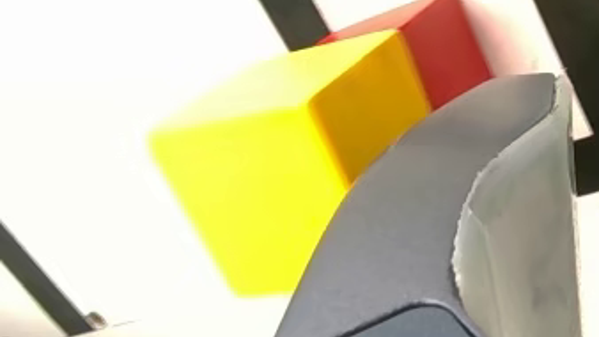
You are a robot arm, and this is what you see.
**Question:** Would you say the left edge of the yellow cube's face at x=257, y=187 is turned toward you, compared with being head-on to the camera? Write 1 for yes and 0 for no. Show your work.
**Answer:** Normal (right, down, forward): (-0.52, 0.47, -0.71)
Result: 0

